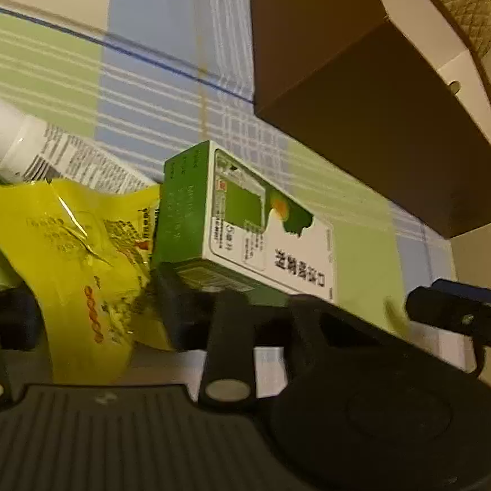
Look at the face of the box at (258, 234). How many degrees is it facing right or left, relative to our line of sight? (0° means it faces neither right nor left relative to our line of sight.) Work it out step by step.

Normal (right, down, forward): [0.78, -0.20, -0.60]
Result: right by 54°

